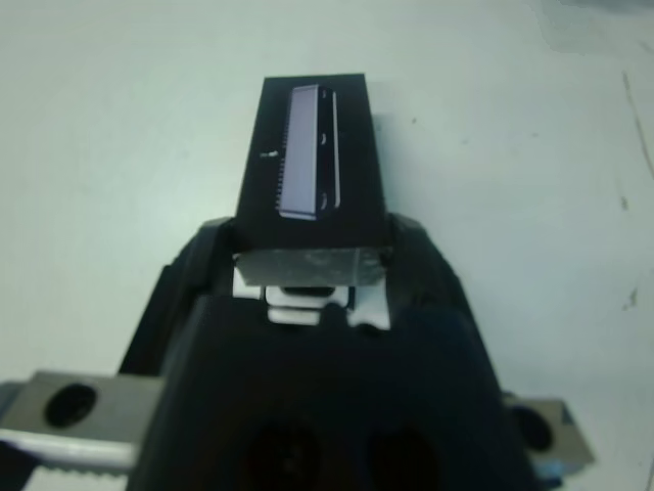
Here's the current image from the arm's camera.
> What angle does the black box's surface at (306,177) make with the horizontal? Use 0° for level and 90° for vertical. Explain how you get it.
Normal (right, down, forward): [-0.04, -0.54, -0.84]
Up: [-0.10, -0.16, -0.98]
Result: 23°
